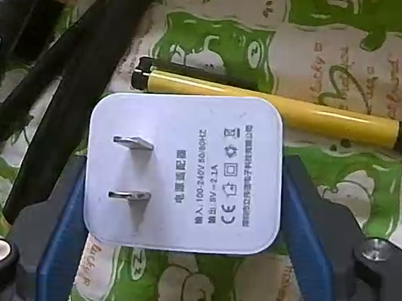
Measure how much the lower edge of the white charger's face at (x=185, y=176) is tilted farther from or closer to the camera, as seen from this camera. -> Closer to the camera by 1 degree
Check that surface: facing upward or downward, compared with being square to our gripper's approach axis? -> Upward
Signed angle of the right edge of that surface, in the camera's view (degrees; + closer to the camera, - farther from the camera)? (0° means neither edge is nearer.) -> 7
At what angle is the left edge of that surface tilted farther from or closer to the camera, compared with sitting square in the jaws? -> Farther from the camera by 7 degrees
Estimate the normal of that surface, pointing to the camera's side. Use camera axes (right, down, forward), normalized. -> [-0.08, -0.08, -0.99]
